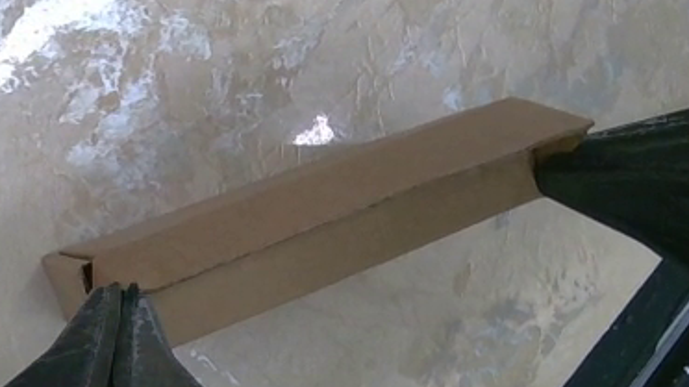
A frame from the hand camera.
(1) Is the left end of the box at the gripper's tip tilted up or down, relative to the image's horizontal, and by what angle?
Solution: 21 deg down
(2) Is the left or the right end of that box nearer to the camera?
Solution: Left
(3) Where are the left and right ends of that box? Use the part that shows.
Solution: column 64, row 321 and column 590, row 121
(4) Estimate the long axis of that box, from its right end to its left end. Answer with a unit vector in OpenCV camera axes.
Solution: (-0.82, 0.31, -0.47)
